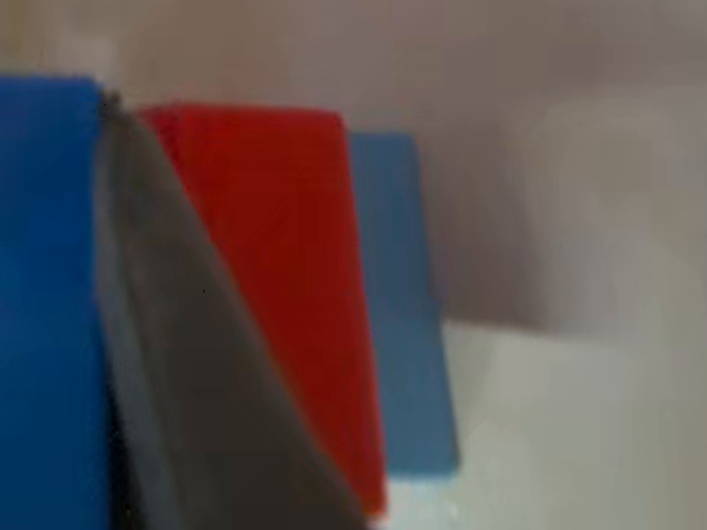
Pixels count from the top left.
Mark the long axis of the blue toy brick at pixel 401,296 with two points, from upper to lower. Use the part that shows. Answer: 377,132 and 428,482
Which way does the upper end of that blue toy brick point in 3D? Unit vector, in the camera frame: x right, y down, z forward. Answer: x=-0.06, y=-1.00, z=0.00
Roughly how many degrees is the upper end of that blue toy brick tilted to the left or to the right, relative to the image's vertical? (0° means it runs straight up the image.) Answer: 8 deg to the left
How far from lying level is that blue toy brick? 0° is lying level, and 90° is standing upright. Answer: 0 deg
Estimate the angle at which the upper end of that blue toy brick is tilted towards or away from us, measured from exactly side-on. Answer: 1 deg towards us
